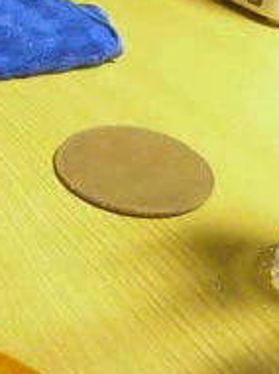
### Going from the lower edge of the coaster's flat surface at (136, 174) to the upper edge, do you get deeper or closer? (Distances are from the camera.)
Deeper.

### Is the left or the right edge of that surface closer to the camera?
The left edge.

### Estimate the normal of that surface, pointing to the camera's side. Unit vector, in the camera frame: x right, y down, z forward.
[0.27, -0.78, -0.56]

